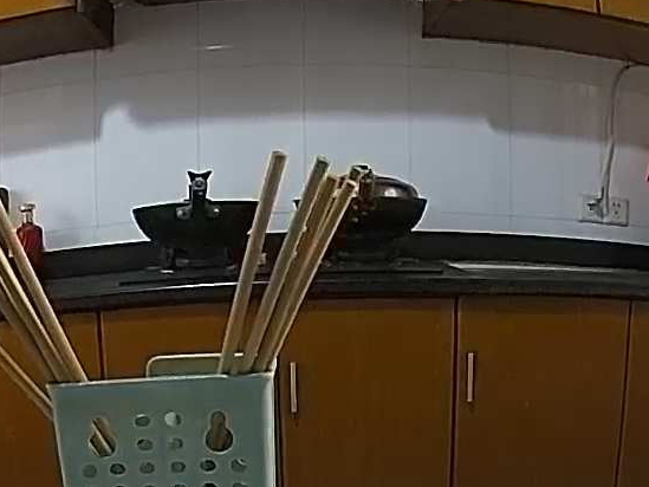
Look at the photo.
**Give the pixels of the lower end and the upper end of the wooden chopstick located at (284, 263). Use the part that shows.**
(244, 370) and (326, 157)

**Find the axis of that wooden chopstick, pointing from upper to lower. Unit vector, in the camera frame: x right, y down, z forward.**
(-0.35, 0.88, 0.32)

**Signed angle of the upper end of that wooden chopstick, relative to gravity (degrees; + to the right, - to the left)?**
21

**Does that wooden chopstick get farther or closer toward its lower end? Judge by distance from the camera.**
farther

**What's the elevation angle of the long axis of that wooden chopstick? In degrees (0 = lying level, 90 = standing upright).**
61 degrees

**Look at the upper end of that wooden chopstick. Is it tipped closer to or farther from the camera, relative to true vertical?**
closer

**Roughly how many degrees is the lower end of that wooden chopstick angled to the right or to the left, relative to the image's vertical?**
left by 21 degrees

